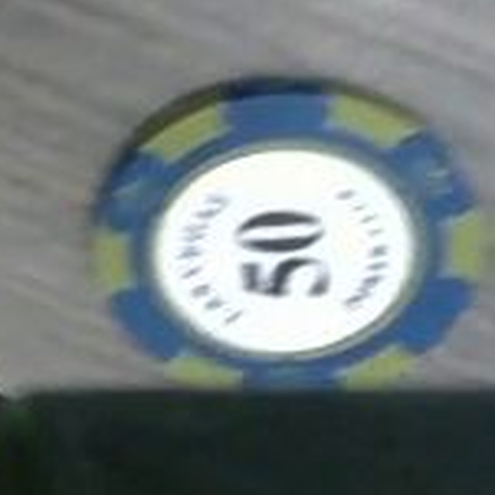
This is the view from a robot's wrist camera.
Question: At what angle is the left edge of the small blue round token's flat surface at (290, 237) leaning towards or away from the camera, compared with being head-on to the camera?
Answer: Towards by 9°.

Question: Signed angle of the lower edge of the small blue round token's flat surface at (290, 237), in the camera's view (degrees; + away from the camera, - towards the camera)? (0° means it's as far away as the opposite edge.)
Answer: 30

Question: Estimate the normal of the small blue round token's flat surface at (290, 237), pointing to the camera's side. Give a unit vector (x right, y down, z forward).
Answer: [0.12, 0.50, -0.86]

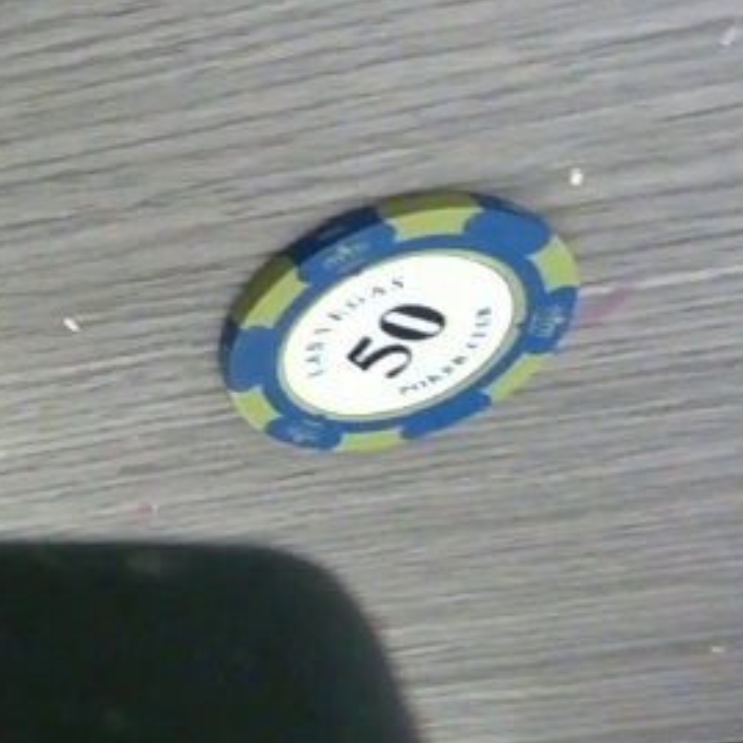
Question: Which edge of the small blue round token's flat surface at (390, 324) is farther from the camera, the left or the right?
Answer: Right.

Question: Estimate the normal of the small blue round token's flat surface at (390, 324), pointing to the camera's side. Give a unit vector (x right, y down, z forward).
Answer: [0.41, 0.68, -0.61]

